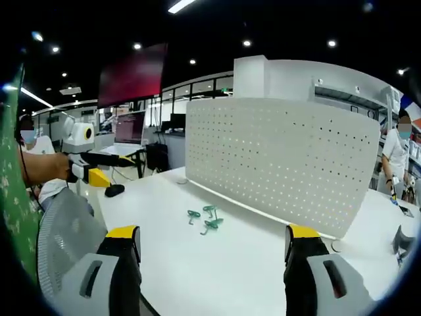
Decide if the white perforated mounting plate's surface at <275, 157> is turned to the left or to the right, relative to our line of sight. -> left
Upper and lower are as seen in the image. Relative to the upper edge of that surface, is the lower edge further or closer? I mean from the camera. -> further
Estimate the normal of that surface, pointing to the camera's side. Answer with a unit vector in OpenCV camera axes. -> [-0.66, 0.17, -0.73]
